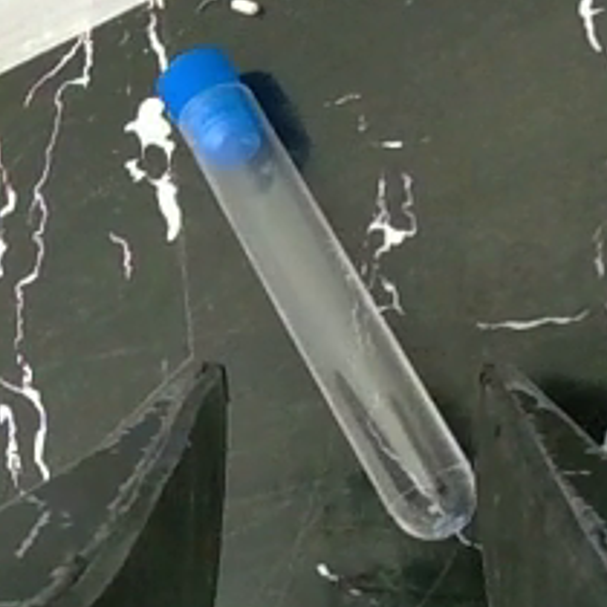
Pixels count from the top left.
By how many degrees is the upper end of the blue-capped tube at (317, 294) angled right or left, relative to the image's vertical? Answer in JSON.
{"direction": "left", "degrees": 30}
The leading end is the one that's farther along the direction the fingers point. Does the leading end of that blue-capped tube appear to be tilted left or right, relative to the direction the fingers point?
Left
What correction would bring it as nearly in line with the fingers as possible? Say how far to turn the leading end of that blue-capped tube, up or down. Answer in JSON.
{"turn": "down", "degrees": 17}
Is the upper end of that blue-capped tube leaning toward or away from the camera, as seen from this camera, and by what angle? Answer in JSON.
{"direction": "away", "degrees": 21}
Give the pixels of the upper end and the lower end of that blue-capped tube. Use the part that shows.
(181, 55) and (453, 534)
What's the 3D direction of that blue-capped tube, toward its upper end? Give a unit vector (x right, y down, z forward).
(-0.46, -0.82, 0.33)
